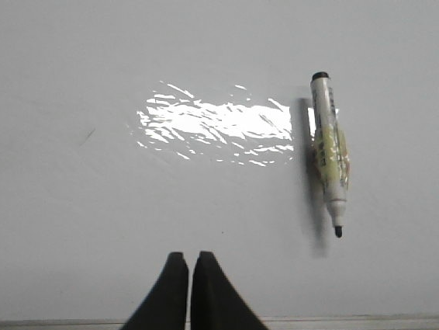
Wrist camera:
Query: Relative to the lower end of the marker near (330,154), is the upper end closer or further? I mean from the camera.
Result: Further.
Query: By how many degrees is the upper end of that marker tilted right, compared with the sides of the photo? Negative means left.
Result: -7
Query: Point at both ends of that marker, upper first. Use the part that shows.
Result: (321,72) and (340,237)
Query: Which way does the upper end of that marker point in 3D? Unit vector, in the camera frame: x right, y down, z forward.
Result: (-0.05, -0.97, 0.24)
